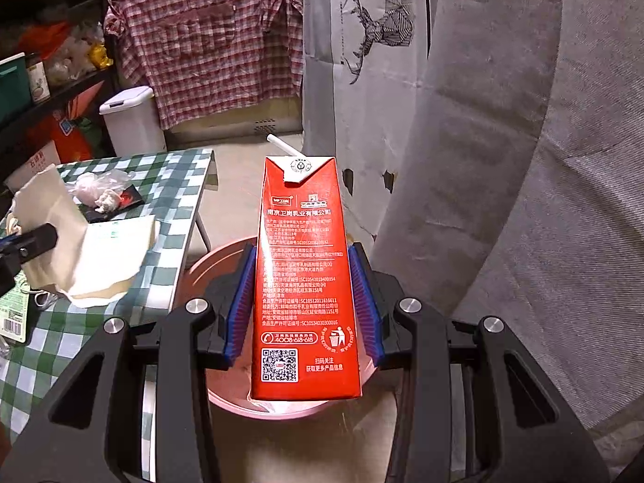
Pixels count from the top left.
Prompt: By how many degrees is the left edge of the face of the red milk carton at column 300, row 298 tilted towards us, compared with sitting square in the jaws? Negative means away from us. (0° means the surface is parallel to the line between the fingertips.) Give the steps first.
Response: Normal (right, down, forward): x=0.09, y=-0.52, z=-0.85
Line between the fingertips: x=1.00, y=0.00, z=0.07
Result: 2

